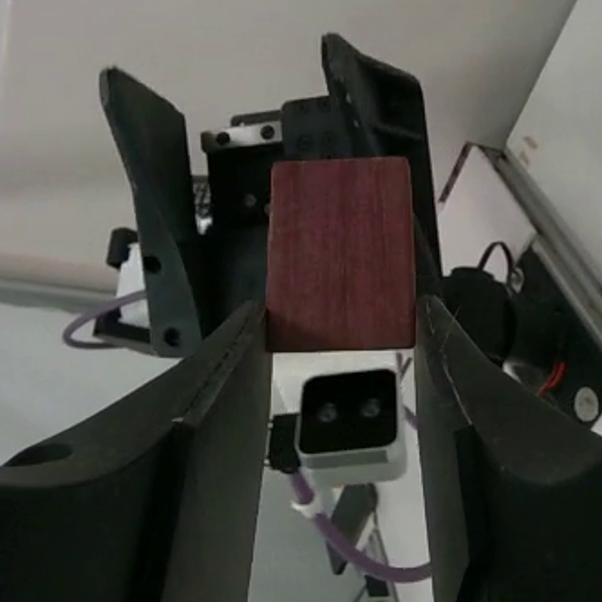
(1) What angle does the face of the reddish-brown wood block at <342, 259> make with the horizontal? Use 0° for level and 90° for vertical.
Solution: 62 degrees
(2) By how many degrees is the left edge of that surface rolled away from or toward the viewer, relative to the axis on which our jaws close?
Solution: Away from the viewer by 4 degrees
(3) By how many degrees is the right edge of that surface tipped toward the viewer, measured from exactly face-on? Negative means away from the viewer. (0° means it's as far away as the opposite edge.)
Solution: 7
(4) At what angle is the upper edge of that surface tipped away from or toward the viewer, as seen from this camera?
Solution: Away from the viewer by 17 degrees
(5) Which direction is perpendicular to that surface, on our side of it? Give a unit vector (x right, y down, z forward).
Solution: (-0.17, -0.23, -0.96)
